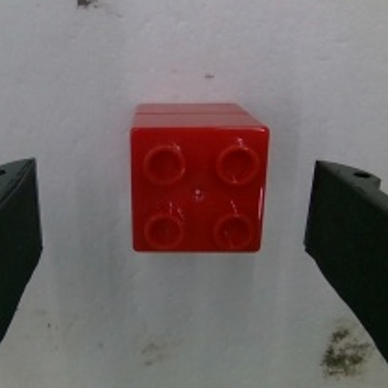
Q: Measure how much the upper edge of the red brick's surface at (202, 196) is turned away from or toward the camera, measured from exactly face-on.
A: 20° toward the camera
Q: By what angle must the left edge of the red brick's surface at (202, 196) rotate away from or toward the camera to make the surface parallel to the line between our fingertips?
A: turn it 1° toward the camera
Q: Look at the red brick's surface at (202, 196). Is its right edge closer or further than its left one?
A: further
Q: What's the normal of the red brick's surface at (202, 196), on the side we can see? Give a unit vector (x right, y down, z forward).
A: (0.12, 0.33, -0.94)
